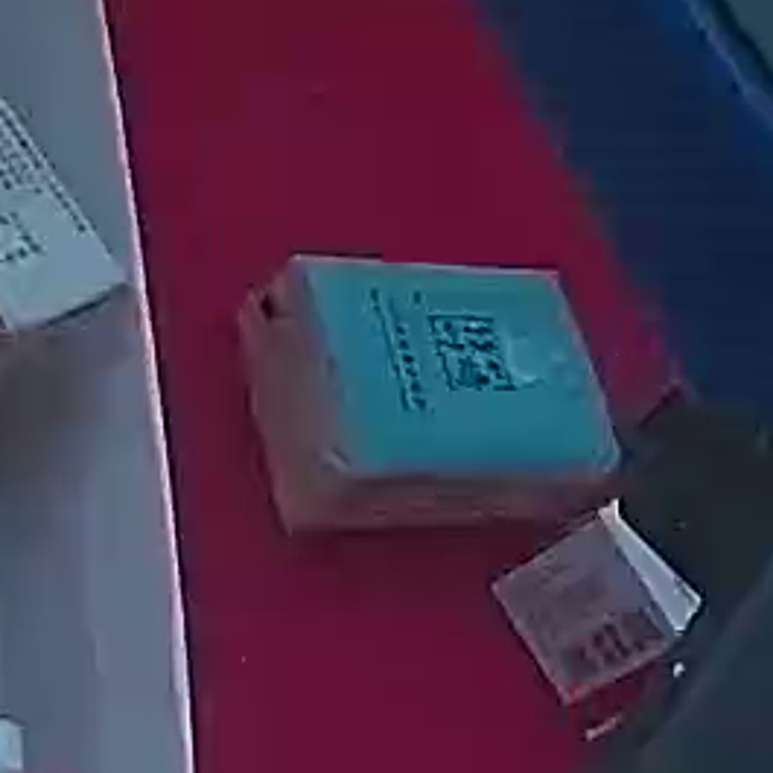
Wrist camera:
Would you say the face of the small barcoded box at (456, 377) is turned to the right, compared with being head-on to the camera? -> yes
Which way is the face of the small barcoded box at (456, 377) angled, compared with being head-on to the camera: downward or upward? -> up
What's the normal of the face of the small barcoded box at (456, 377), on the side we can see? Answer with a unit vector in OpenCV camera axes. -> x=0.63, y=-0.44, z=-0.64
